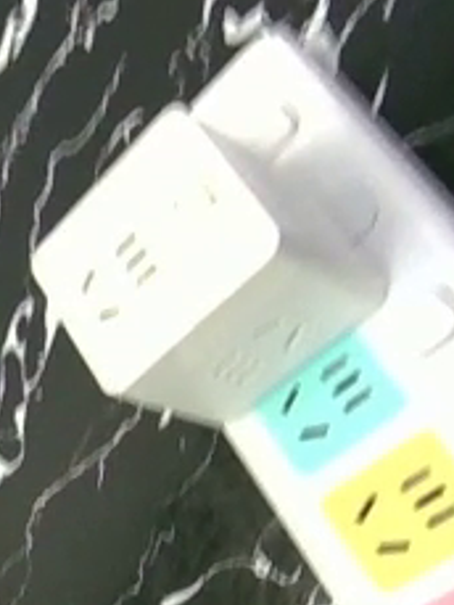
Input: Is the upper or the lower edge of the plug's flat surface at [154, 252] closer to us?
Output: the lower edge
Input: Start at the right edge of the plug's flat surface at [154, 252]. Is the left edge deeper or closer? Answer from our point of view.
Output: deeper
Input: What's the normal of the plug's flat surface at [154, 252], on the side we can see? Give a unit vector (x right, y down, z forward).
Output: (-0.50, -0.24, -0.83)
